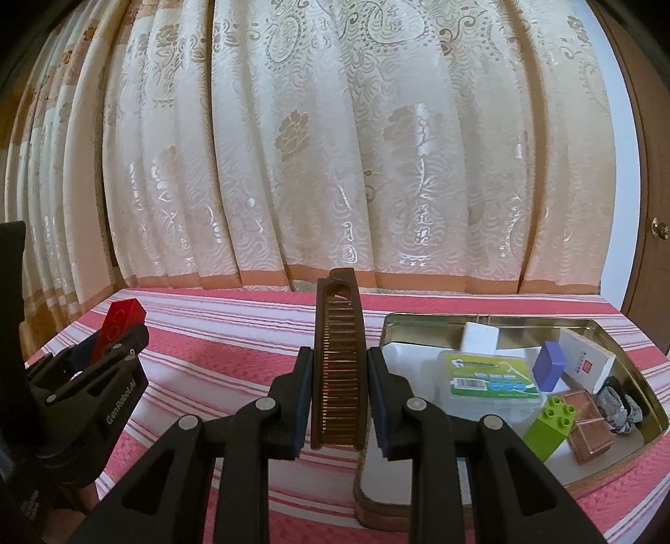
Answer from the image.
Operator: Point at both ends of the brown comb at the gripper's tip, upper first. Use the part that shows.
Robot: (x=340, y=268) and (x=340, y=452)
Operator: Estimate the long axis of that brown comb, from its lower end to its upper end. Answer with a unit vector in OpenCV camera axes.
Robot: (0.01, -0.72, 0.70)
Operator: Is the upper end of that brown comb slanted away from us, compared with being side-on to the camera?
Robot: Yes.
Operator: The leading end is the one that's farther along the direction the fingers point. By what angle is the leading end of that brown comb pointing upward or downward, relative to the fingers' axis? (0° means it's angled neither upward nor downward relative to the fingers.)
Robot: Upward by 35 deg.
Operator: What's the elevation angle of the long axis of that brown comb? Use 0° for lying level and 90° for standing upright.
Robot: 25 deg.
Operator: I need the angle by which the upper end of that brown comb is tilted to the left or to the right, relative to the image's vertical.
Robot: 0 deg.
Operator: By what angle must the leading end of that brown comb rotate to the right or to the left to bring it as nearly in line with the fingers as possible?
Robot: 0 deg.
